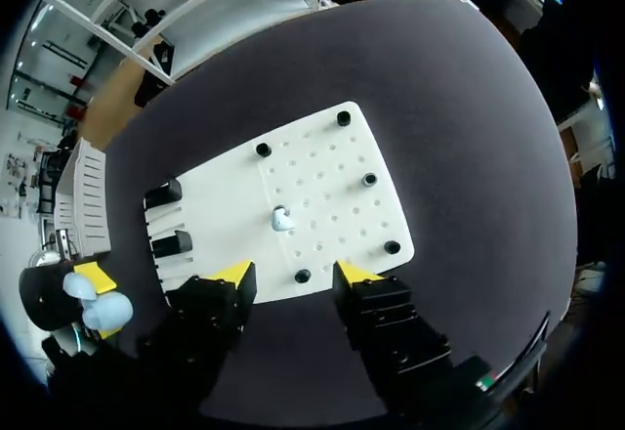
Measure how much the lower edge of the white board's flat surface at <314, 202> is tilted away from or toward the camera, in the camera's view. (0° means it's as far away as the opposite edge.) Toward by 4°
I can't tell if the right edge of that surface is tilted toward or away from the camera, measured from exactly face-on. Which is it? Toward
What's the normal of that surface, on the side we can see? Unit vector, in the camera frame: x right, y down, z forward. (-0.16, -0.02, -0.99)
